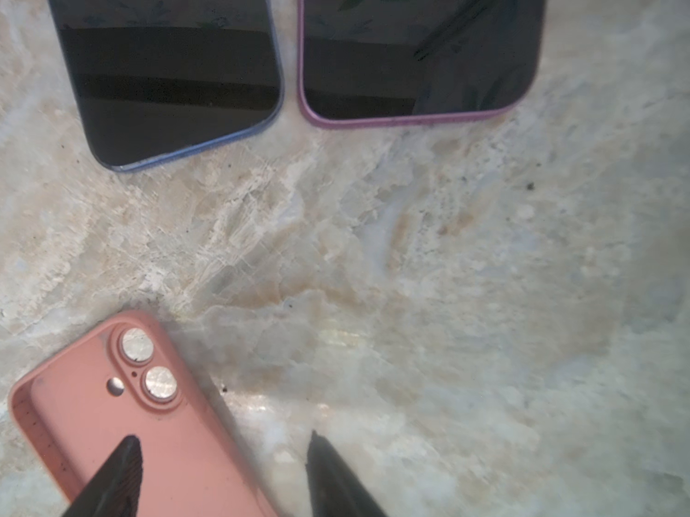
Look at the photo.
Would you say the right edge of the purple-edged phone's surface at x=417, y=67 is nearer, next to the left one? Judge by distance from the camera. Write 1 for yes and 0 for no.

0

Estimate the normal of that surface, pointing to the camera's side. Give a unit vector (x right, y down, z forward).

(0.23, 0.13, -0.96)

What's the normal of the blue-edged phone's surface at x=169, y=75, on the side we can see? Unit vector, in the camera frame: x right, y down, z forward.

(0.25, 0.11, -0.96)

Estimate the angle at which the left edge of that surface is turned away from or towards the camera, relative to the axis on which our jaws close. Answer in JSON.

{"direction": "away", "degrees": 7}

